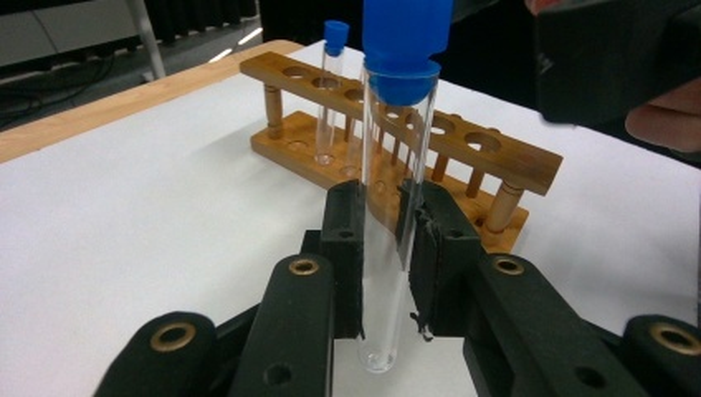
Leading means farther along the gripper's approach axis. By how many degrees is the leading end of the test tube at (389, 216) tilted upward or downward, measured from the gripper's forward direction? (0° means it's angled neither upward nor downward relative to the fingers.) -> Downward by 75 degrees
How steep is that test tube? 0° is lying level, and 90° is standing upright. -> 79 degrees
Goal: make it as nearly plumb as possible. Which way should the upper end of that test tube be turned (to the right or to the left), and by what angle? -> Turn it to the right by 5 degrees
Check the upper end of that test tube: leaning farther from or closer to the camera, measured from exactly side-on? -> Closer to the camera
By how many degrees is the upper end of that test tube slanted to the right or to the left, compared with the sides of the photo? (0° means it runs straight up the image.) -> To the right by 4 degrees
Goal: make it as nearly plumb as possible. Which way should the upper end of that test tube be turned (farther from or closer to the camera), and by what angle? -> Turn it closer to the camera by 9 degrees
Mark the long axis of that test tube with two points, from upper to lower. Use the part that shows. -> (400, 63) and (377, 373)
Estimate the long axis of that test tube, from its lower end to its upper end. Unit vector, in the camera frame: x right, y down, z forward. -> [0.00, -0.84, -0.54]
